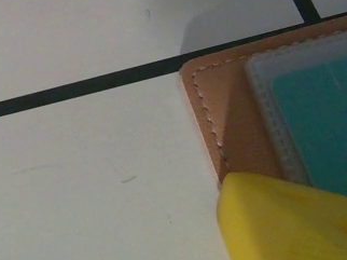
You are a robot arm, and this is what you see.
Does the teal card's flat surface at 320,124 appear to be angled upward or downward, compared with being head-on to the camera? Up.
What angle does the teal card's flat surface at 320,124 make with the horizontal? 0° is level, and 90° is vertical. 7 degrees.
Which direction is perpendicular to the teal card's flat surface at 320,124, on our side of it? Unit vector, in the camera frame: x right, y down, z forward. x=0.04, y=-0.12, z=-0.99
